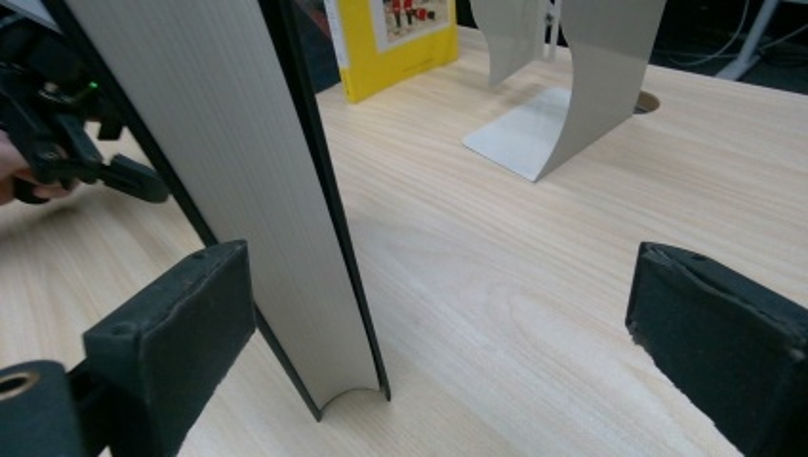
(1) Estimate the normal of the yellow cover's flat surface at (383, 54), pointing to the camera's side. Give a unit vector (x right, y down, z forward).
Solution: [0.58, 0.50, -0.64]
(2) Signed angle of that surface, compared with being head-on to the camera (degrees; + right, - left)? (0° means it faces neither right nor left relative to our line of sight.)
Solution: 34
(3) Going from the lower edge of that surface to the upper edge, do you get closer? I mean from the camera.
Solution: Yes.
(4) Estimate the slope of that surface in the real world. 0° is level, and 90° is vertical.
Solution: 88 degrees.
